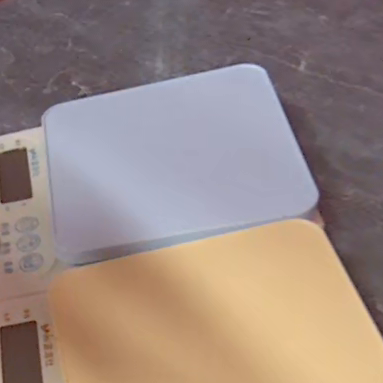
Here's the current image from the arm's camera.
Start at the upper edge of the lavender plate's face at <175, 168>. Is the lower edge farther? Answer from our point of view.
no
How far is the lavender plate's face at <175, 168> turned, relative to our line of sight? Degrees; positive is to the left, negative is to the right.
1
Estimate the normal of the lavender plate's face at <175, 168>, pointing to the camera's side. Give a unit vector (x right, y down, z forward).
x=0.00, y=-0.81, z=-0.59
